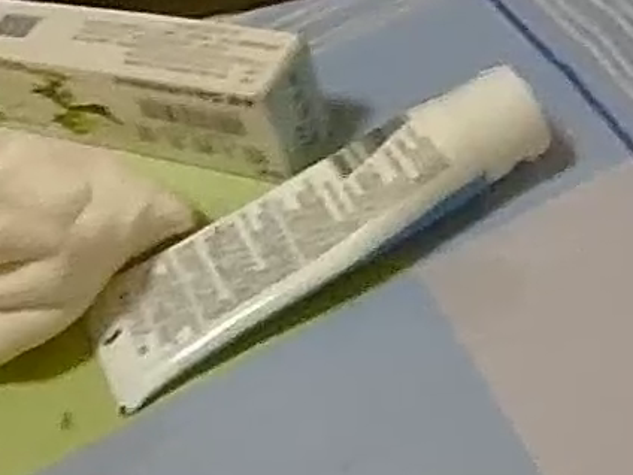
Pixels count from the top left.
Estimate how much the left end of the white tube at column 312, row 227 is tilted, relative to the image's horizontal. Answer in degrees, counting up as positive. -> -31
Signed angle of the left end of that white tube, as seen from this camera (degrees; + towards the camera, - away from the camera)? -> -6
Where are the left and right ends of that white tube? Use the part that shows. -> column 92, row 362 and column 535, row 97
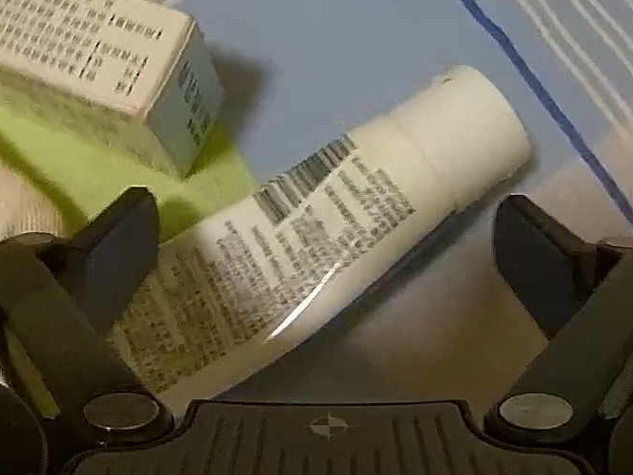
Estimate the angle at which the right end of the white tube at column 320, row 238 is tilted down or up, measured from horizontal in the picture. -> up by 36°
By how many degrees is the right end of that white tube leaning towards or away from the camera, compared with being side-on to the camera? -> away from the camera by 5°
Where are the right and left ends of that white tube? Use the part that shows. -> column 503, row 96 and column 131, row 369
